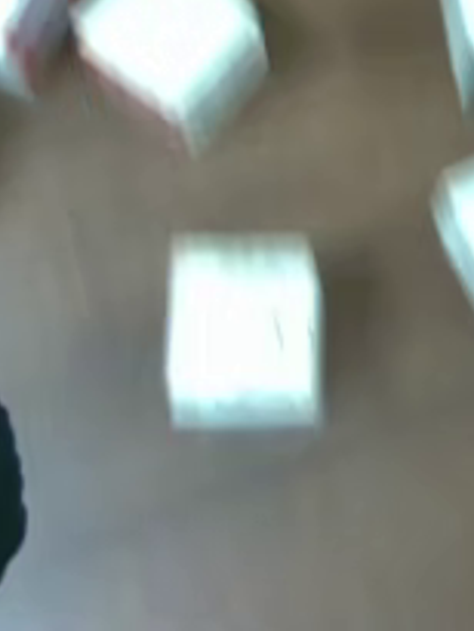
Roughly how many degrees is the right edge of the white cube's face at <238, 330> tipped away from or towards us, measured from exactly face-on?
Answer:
towards by 7 deg
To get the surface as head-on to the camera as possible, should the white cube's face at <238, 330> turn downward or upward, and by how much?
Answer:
turn it down by 5 deg
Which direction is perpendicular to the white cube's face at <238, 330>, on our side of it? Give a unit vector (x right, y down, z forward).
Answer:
(-0.12, -0.10, -0.99)
